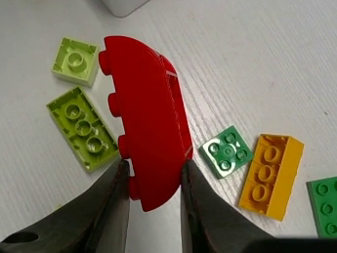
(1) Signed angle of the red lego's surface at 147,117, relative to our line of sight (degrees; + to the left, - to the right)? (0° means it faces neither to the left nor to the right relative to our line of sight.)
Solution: 6
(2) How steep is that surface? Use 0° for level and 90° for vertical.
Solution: 12°
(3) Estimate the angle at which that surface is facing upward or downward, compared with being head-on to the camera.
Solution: 0°
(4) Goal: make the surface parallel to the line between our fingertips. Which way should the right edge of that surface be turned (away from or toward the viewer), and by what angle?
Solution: turn it 3° away from the viewer
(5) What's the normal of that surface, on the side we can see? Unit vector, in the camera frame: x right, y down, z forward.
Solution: (-0.06, 0.02, -1.00)
